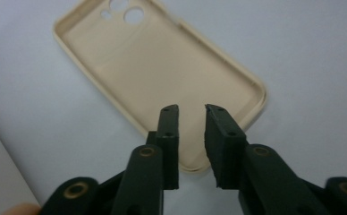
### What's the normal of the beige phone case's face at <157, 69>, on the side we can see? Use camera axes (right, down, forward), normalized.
[-0.10, -0.27, -0.96]

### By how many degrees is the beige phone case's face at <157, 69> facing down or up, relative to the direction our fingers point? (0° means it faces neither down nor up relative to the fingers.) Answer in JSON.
{"direction": "up", "degrees": 33}

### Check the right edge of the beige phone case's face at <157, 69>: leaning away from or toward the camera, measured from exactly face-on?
Toward

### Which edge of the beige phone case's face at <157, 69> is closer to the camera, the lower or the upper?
Lower

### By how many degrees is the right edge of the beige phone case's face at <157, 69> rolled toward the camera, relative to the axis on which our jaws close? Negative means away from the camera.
5

